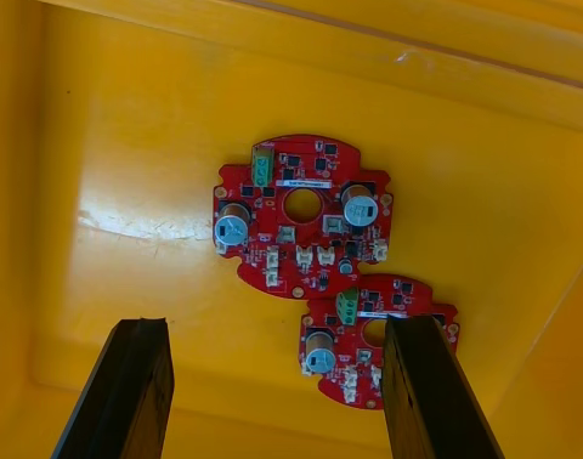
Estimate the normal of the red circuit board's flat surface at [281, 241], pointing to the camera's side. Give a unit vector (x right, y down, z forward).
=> x=0.00, y=0.42, z=-0.91
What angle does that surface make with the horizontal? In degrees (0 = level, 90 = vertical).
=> 11 degrees.
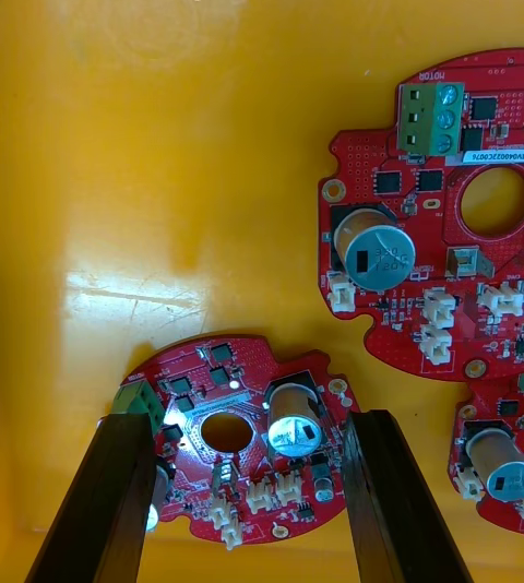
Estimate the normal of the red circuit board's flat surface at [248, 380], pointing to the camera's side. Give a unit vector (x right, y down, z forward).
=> x=-0.05, y=0.44, z=-0.90
